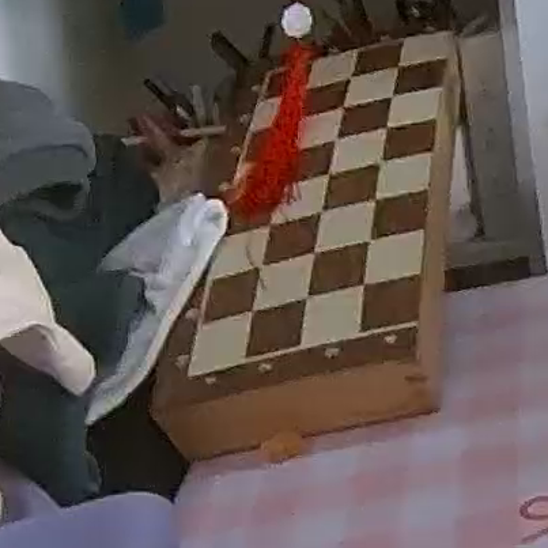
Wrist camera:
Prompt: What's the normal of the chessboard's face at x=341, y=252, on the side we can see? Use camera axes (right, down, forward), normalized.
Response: (-0.36, -0.67, -0.65)

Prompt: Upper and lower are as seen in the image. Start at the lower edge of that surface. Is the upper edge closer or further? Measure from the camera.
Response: further

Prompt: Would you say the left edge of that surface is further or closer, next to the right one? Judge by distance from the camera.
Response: further

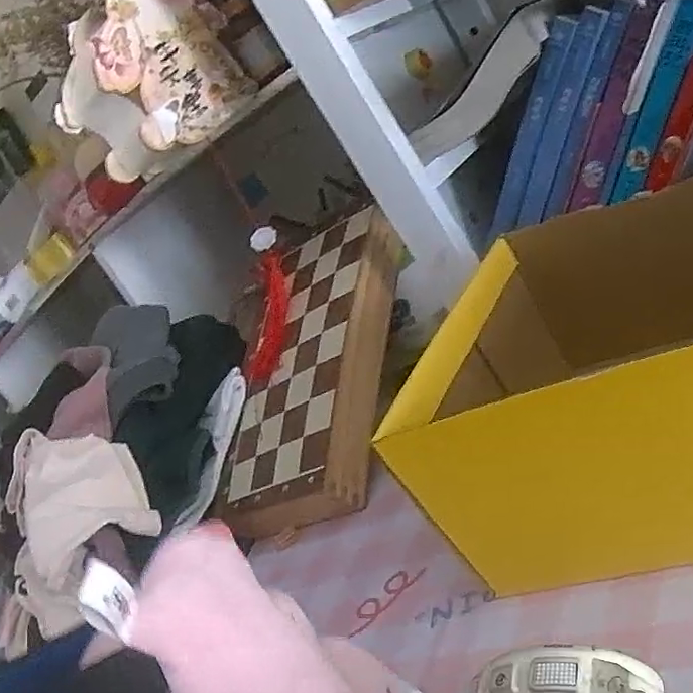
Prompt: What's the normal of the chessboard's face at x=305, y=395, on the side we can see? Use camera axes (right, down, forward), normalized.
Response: (-0.70, -0.45, -0.56)

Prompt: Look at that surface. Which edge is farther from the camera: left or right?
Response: the left edge

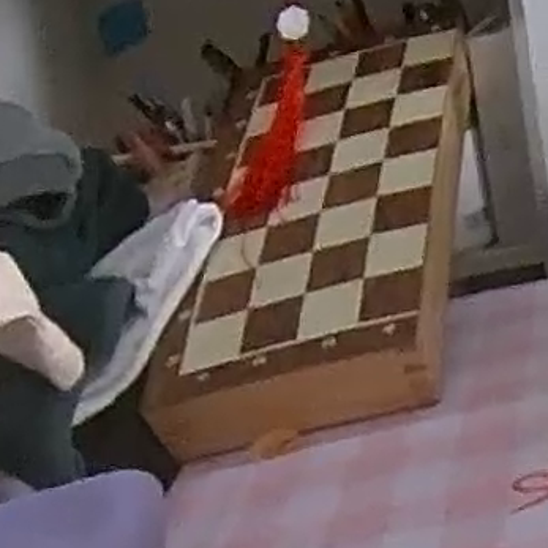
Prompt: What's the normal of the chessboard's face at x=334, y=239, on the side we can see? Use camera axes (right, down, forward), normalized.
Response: (-0.37, -0.70, -0.61)

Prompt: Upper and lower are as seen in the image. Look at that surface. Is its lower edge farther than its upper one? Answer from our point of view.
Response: no

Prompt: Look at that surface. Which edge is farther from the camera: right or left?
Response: the left edge

